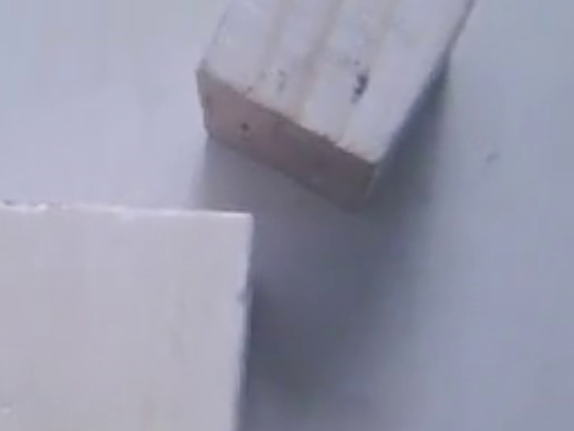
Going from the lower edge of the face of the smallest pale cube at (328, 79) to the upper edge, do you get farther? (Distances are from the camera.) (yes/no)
Yes
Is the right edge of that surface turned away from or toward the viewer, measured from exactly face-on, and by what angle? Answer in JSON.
{"direction": "away", "degrees": 4}
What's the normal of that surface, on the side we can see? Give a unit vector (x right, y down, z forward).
x=0.04, y=-0.18, z=-0.98
